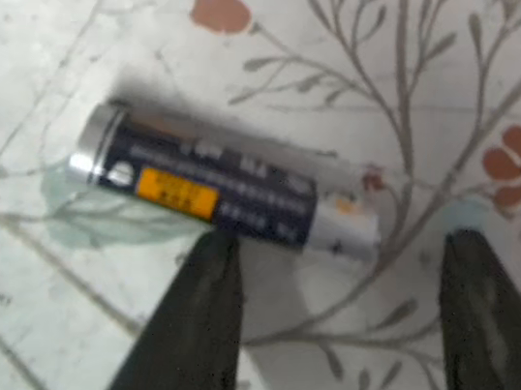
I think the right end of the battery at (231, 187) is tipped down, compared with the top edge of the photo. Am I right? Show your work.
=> Ends: right (378, 245); left (83, 129)
Result: yep
